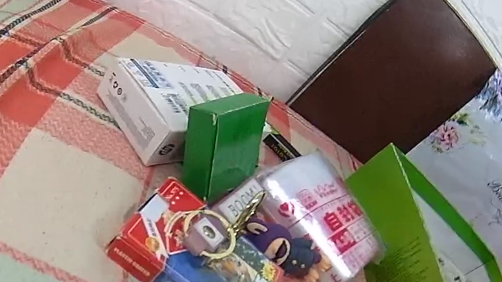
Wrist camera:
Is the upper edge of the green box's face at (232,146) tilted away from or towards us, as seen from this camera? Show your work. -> Normal (right, down, forward): x=0.87, y=0.27, z=-0.41
Result: Towards us.
